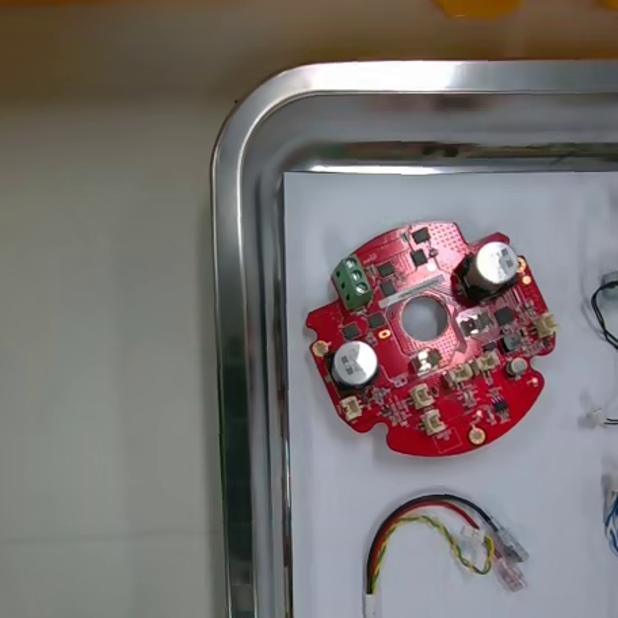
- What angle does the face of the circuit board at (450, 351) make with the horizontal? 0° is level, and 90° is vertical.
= 9 degrees
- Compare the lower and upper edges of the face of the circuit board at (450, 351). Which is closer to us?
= the lower edge
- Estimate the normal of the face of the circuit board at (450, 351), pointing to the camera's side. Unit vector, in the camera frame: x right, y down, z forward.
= [0.01, -0.26, -0.96]
